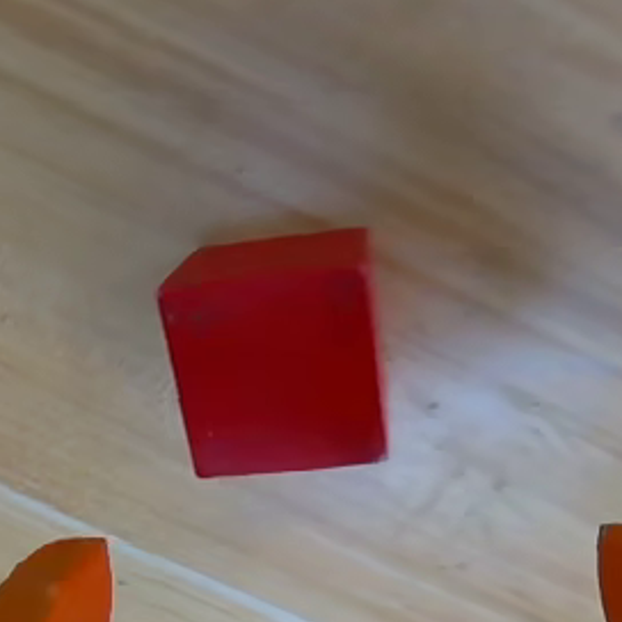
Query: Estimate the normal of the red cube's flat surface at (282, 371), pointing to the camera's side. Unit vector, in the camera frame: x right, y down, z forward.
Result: x=-0.09, y=0.27, z=-0.96
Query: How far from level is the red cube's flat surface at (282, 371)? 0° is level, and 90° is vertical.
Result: 3 degrees
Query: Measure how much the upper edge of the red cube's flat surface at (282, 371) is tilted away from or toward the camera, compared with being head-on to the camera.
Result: 20 degrees toward
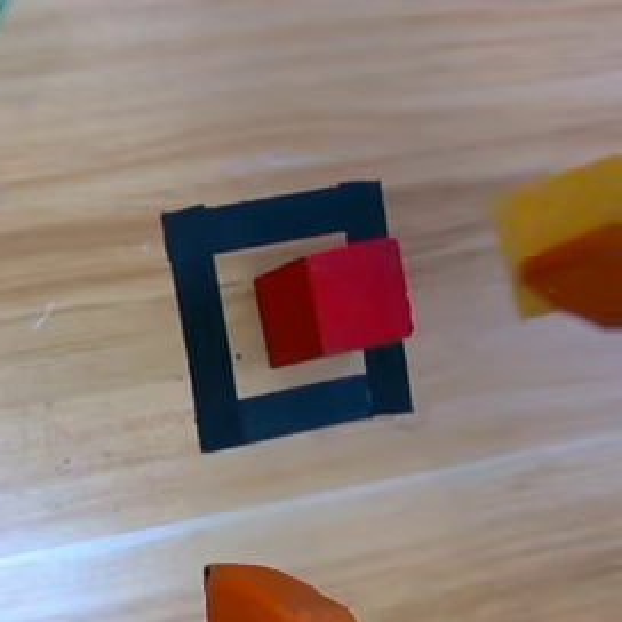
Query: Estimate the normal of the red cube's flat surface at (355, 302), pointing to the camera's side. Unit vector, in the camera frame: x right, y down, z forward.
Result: x=0.54, y=-0.12, z=-0.84
